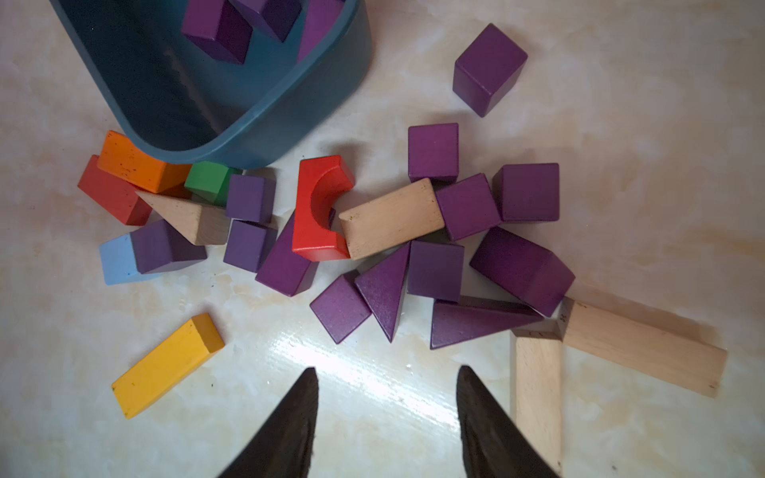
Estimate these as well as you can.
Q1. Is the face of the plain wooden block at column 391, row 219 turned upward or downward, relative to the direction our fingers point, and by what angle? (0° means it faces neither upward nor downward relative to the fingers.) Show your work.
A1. Normal (right, down, forward): [-0.18, -0.01, -0.98]
Fingers: [0.01, -0.47, 0.88]
Result: Up by 29 deg.

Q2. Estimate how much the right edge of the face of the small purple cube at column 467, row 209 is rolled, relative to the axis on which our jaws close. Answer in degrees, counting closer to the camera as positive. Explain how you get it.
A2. Normal (right, down, forward): [-0.19, 0.02, -0.98]
Line between the fingertips: [1.00, 0.01, -0.01]
Result: 10

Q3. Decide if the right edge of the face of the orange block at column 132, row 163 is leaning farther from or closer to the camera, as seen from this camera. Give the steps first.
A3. Normal (right, down, forward): [-0.18, -0.01, -0.98]
Result: Closer.

